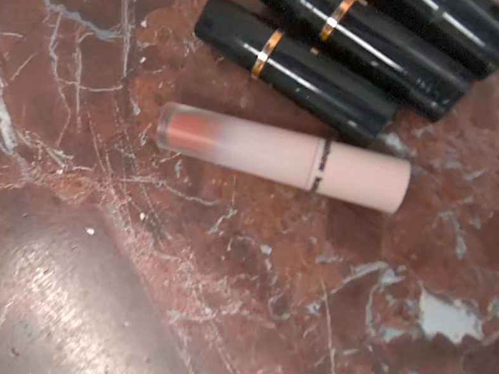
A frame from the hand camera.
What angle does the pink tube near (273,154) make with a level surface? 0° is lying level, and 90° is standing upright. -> 2°
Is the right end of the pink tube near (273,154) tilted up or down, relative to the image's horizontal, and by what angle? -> Down by 16°
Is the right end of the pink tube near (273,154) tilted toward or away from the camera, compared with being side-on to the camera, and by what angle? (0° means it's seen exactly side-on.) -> Toward by 4°
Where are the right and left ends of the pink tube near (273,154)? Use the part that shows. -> (405,191) and (159,123)
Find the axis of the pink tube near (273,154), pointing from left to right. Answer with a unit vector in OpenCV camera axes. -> (0.96, 0.28, -0.09)
